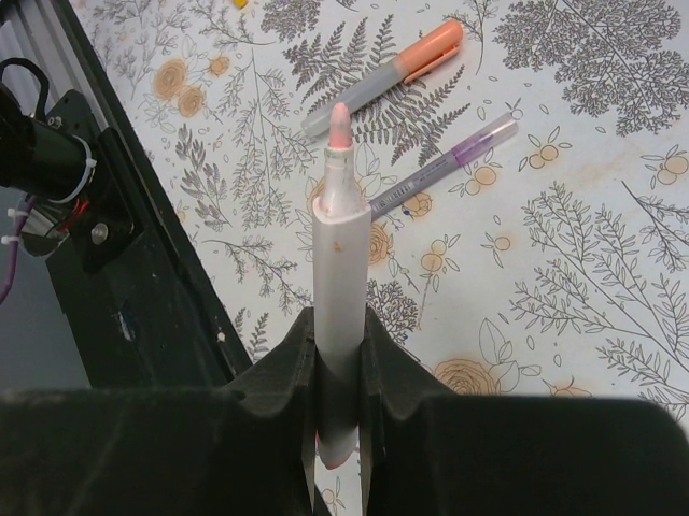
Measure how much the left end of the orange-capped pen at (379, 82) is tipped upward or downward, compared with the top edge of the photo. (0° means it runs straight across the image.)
30° downward
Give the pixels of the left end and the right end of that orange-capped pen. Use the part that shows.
(302, 127) and (463, 32)
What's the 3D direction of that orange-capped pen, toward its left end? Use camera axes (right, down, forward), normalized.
(-0.87, 0.42, 0.27)
